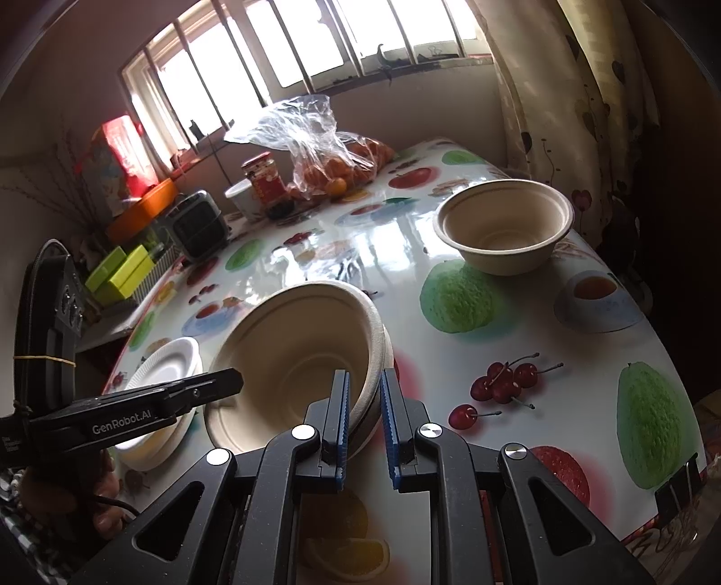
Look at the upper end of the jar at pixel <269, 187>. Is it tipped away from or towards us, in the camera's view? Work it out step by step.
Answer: Ends: upper <254, 156>; lower <283, 217>
Axis, lower to upper (right, down, forward): x=-0.29, y=-0.73, z=-0.62
Result: Towards
